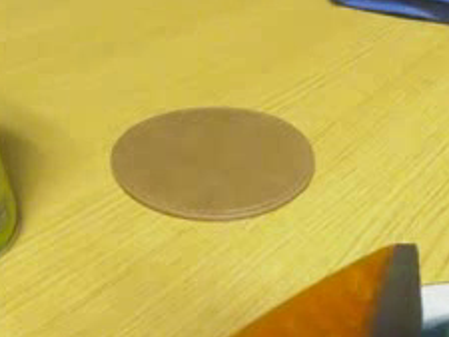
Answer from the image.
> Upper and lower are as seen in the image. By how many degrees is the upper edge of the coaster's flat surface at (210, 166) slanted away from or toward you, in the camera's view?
Away by 54 degrees.
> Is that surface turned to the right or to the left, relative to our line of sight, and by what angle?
Left by 4 degrees.
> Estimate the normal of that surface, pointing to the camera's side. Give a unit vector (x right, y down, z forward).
[-0.03, -0.81, -0.59]
